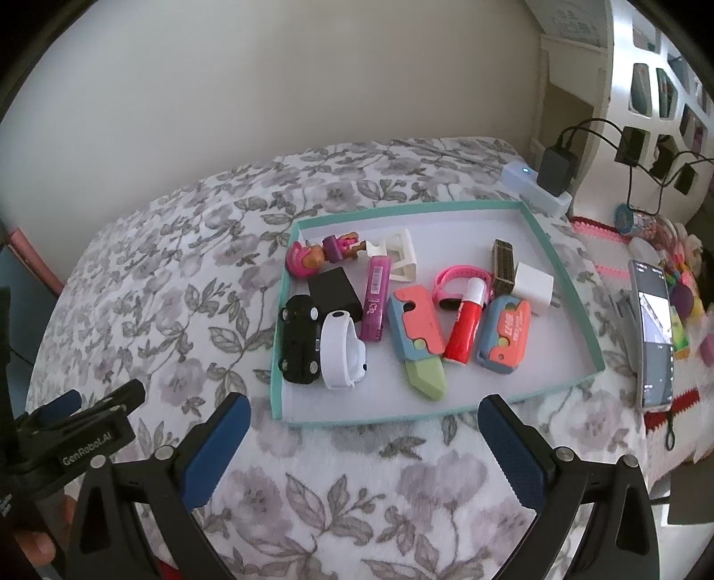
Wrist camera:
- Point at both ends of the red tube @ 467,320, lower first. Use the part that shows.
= 452,361 and 481,278
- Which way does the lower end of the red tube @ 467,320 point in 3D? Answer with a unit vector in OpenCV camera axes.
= x=-0.41, y=0.89, z=-0.23
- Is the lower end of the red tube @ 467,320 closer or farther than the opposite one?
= Closer
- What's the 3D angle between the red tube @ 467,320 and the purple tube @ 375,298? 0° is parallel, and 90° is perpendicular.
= 17°
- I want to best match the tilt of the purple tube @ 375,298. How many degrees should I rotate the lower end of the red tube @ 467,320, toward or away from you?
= Turn it away from me by 6°
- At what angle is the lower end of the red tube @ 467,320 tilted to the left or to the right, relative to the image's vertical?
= Left by 19°
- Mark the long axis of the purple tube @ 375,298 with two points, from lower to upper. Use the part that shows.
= 370,342 and 380,253
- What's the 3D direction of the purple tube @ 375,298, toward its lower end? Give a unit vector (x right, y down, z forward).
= x=-0.12, y=0.96, z=-0.25
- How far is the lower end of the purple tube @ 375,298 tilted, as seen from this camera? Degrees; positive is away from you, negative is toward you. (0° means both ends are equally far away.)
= -14
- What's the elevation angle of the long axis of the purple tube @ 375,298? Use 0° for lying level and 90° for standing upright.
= 20°
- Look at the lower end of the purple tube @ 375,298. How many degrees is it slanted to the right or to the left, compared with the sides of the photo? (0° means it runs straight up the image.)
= Left by 6°
